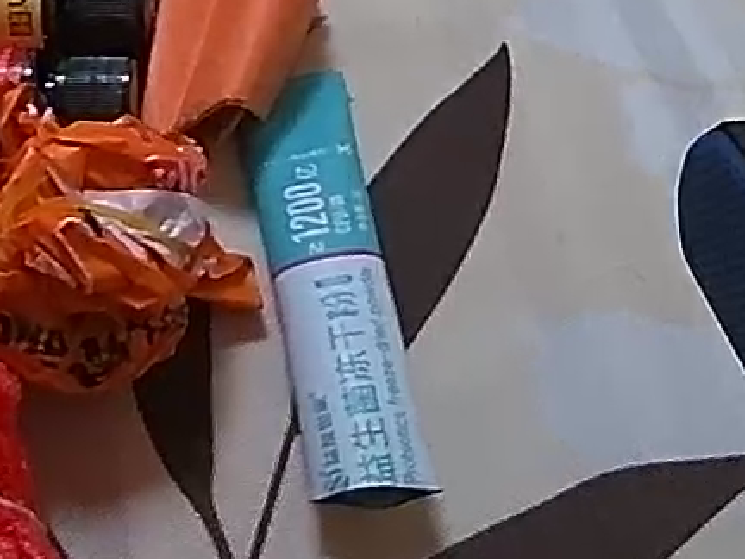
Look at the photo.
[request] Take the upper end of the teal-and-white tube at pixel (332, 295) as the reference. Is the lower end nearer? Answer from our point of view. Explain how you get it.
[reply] Ends: lower (374, 510); upper (289, 77)
Axis, upper to lower (right, down, forward): x=0.19, y=0.81, z=-0.55
Result: yes
